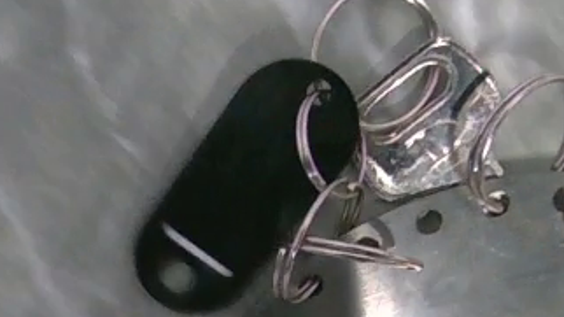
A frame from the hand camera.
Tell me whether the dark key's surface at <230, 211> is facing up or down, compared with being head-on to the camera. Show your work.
Normal (right, down, forward): x=0.09, y=0.12, z=-0.99
Result: down
